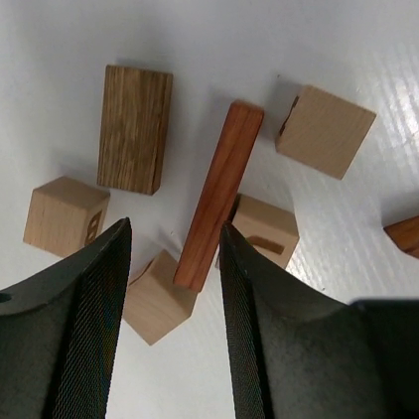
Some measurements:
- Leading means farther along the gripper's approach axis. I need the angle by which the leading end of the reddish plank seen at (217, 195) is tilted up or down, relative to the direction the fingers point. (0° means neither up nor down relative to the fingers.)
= up by 57°
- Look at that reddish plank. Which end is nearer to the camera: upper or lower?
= the upper end
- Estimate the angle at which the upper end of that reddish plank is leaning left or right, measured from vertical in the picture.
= right by 18°
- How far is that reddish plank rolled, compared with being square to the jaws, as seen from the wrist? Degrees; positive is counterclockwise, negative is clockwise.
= -19
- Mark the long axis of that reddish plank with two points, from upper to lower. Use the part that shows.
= (247, 103) and (186, 288)
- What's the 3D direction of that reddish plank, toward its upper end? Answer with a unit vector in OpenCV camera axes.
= (0.29, -0.90, -0.33)
